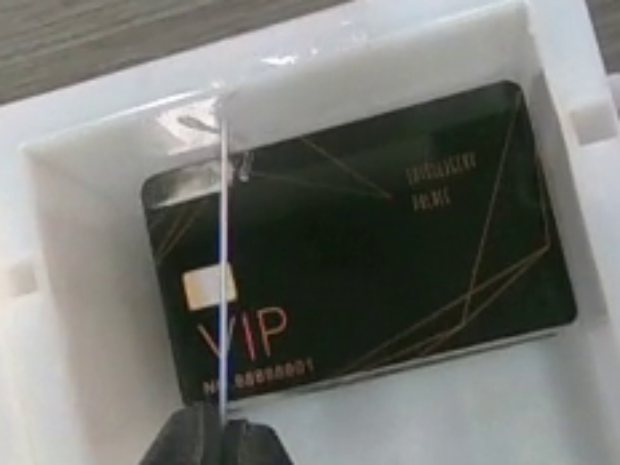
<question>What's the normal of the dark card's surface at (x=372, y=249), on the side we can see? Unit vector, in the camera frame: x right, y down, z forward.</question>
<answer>(-0.15, -0.12, -0.98)</answer>
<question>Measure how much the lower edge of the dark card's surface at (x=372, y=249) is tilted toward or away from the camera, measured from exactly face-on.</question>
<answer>toward by 6 deg</answer>
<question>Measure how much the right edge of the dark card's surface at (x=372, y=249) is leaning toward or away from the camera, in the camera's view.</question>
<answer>toward by 5 deg</answer>
